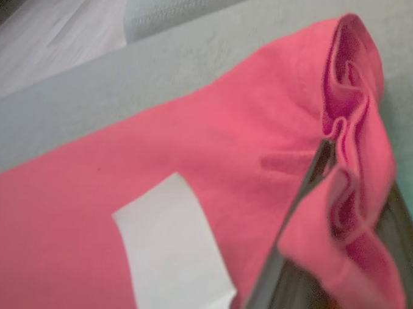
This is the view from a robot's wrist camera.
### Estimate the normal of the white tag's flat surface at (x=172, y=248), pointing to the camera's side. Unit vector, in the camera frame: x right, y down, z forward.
x=-0.57, y=-0.50, z=-0.65

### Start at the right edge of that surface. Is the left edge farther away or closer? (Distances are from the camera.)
farther away

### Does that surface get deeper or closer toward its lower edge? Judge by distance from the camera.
closer

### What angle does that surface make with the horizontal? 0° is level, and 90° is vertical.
1 deg

